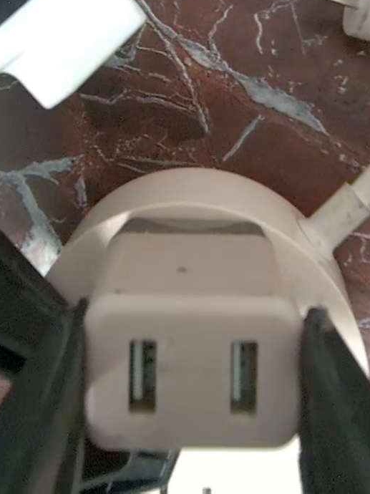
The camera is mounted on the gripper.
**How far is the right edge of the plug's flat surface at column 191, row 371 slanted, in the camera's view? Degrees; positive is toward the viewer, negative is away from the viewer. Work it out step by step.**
Normal (right, down, forward): [-0.03, 0.25, -0.97]
Result: 1

